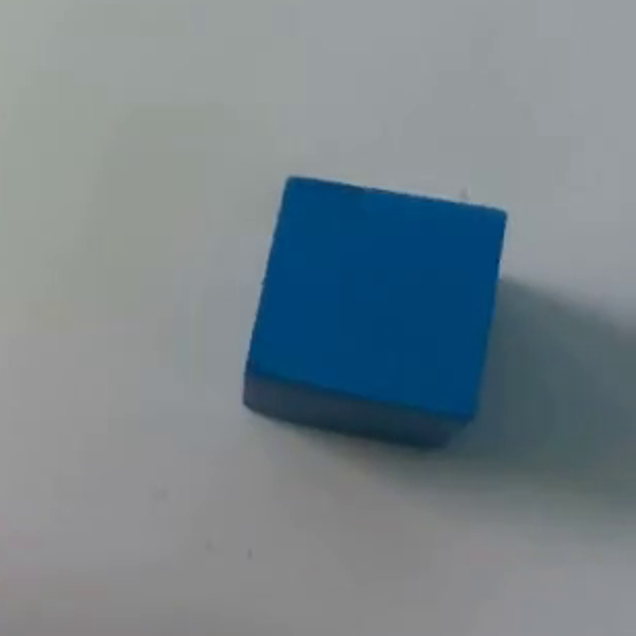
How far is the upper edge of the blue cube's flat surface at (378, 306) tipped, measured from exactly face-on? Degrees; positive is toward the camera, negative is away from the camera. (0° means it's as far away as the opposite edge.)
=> -17
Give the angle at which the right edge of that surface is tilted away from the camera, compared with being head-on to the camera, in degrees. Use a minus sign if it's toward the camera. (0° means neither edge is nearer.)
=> 4
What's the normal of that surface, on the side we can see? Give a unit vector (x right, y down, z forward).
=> (0.03, -0.28, -0.96)
